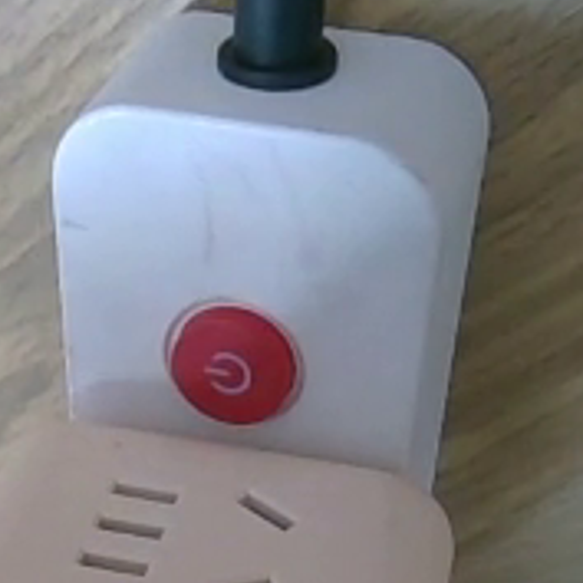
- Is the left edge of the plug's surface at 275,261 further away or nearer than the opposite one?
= further away
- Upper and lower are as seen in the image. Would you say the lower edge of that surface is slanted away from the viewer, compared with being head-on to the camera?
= yes
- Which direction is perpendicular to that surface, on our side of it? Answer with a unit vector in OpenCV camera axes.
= [-0.29, 0.44, -0.85]
